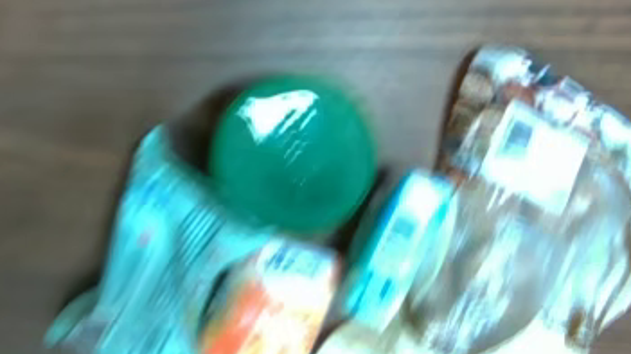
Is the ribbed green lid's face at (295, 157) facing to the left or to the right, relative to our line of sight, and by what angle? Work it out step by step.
Normal (right, down, forward): [0.16, 0.15, -0.98]
Result: 7° to the right
